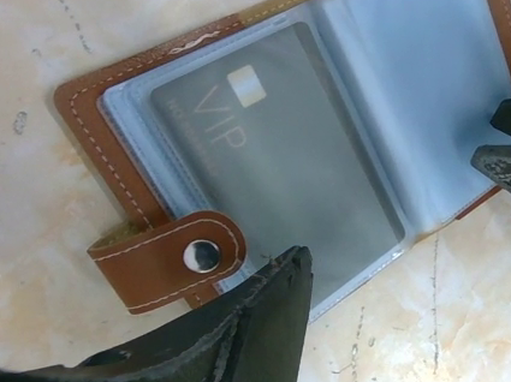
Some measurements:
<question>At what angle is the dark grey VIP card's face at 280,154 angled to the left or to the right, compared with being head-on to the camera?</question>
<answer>right by 19 degrees</answer>
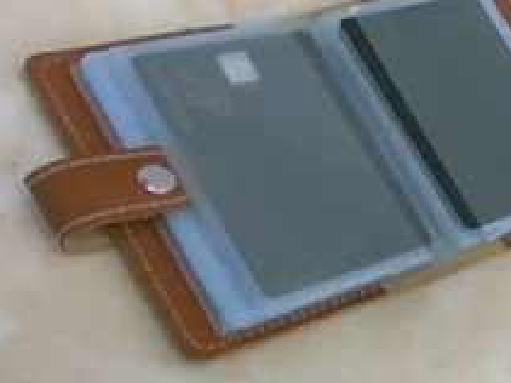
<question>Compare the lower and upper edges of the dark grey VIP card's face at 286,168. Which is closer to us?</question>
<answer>lower</answer>
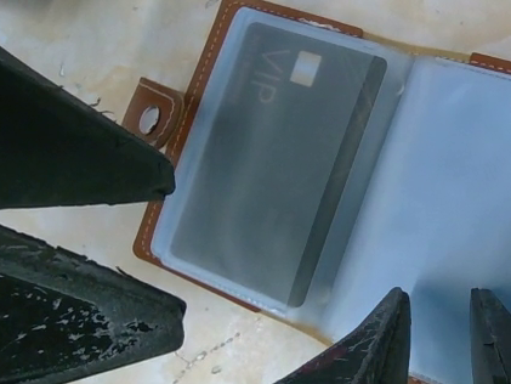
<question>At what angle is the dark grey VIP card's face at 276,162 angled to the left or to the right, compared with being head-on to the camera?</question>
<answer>left by 32 degrees</answer>
